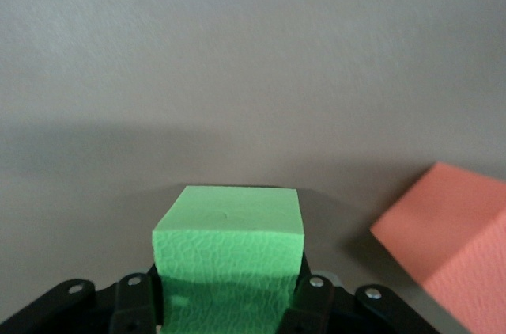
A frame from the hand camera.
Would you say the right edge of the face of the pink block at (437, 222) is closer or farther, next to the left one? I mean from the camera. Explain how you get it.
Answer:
Normal (right, down, forward): x=-0.75, y=-0.64, z=-0.14
Result: closer
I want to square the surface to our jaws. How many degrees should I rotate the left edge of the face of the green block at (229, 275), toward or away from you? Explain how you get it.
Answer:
Normal (right, down, forward): x=-0.01, y=0.25, z=-0.97
Line between the fingertips: x=1.00, y=-0.02, z=-0.01
Result: 0°
